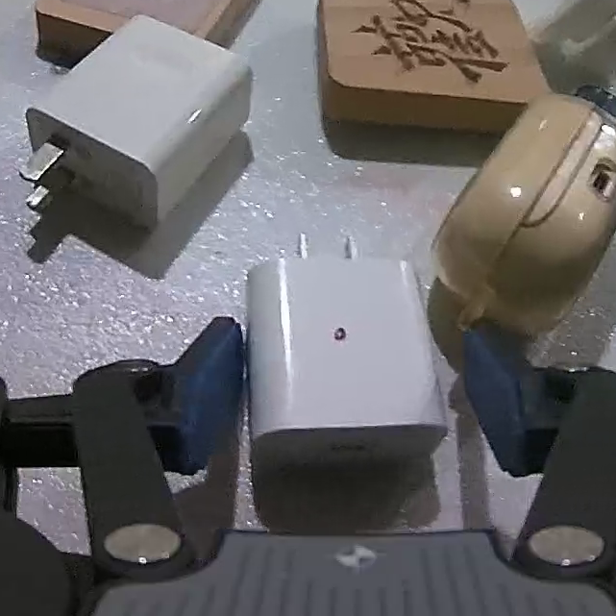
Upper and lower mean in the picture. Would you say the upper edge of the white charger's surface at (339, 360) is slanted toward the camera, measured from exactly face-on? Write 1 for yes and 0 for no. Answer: 0
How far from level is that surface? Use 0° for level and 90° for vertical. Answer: 4 degrees
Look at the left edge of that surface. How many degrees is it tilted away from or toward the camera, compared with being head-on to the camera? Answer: toward the camera by 8 degrees
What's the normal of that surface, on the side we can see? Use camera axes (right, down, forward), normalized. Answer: (0.08, -0.56, -0.82)
